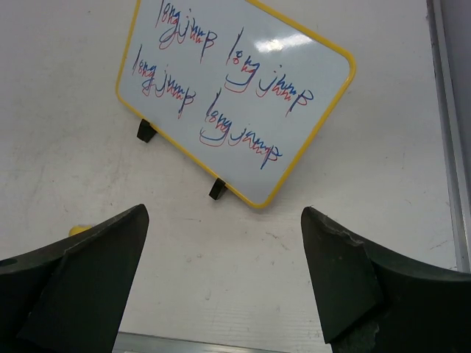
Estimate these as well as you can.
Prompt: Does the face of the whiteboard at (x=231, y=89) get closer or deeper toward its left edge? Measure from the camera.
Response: Deeper.

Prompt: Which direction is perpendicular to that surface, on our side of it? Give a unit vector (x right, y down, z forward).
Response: x=-0.49, y=0.25, z=-0.84

